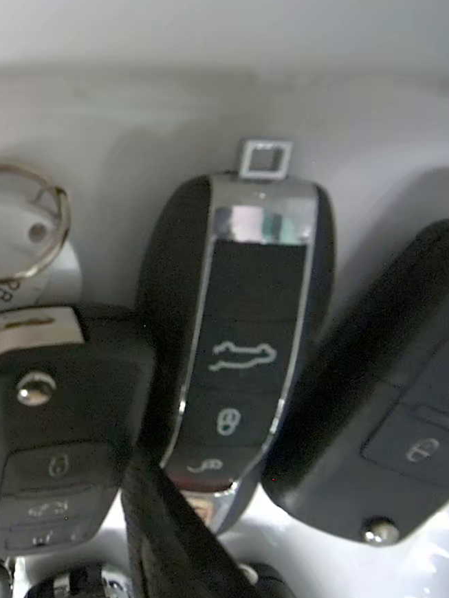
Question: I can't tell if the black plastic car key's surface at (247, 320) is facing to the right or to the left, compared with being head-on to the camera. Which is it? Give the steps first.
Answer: Normal (right, down, forward): x=0.35, y=0.31, z=-0.88
Result: to the right

